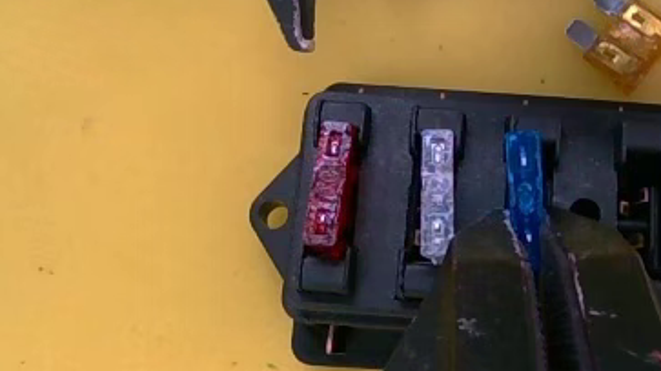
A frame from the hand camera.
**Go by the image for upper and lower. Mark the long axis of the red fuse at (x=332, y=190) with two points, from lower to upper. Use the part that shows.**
(x=323, y=258) and (x=342, y=122)

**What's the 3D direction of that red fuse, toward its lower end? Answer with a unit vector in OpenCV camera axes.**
[-0.13, 0.96, -0.25]

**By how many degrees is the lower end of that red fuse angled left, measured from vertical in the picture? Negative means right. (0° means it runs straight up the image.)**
8

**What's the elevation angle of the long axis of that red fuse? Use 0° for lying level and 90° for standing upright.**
1°.

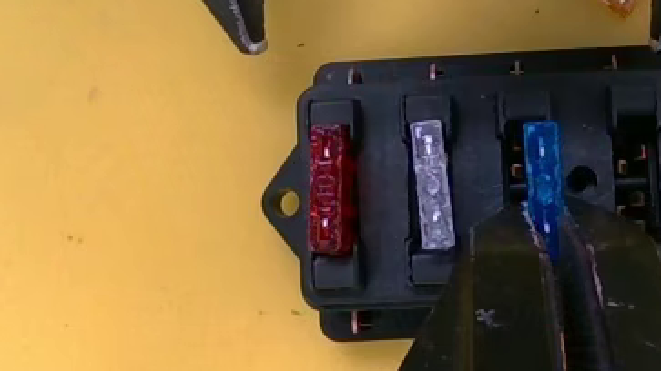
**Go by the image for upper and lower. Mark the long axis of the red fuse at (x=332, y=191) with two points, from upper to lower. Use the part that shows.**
(x=331, y=124) and (x=332, y=258)

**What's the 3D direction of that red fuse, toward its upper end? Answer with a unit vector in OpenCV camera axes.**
[-0.01, -0.99, 0.12]

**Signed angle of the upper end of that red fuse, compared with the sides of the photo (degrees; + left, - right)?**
0

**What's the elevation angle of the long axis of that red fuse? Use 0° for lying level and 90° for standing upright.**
1°.

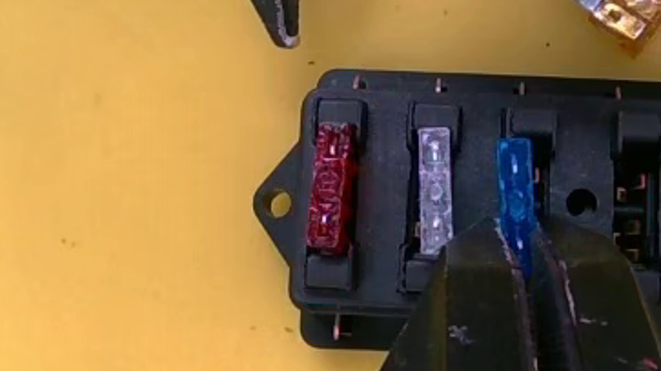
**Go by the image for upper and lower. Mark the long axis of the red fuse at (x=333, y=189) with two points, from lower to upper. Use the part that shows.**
(x=325, y=255) and (x=340, y=123)

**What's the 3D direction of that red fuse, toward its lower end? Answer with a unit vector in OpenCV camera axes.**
[-0.11, 0.99, -0.13]

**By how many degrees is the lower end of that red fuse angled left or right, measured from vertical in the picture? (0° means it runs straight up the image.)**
6° left.

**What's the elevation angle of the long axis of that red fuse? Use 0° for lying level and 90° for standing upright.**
1°.

